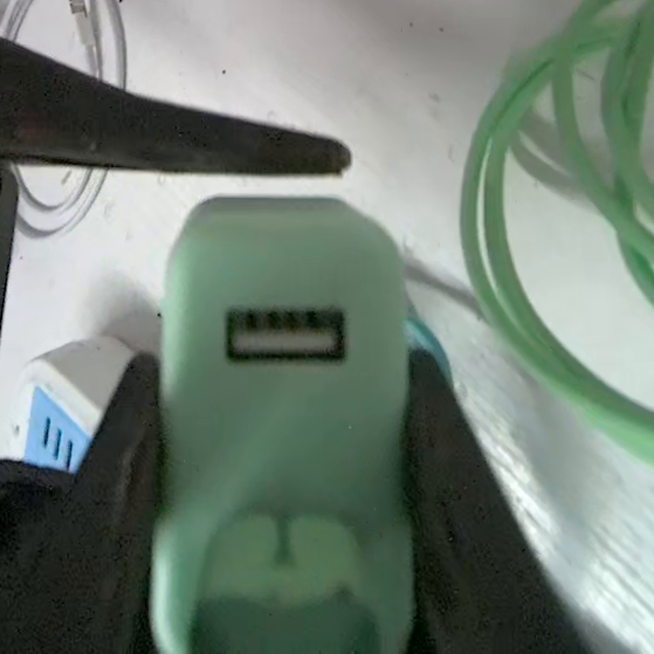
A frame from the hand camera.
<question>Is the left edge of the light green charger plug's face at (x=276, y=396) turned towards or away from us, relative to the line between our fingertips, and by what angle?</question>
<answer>2° towards</answer>
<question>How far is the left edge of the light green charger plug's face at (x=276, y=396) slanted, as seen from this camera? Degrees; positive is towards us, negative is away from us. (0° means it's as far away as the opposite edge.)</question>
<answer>2</answer>
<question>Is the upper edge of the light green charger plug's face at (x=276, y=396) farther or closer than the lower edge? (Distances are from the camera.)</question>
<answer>closer</answer>
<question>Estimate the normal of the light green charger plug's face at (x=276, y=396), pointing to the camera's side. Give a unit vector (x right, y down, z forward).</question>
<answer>(0.09, 0.18, -0.98)</answer>
